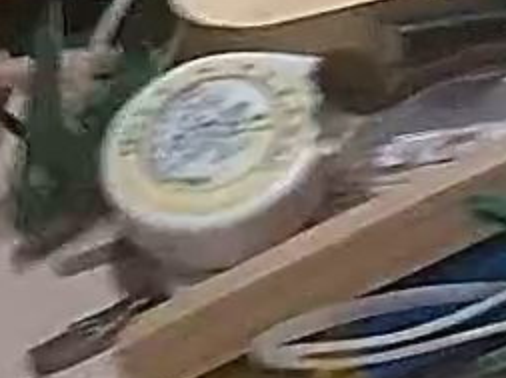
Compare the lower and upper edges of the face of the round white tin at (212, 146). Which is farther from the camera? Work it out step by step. Normal (right, down, forward): (-0.26, -0.61, -0.74)
Result: Upper
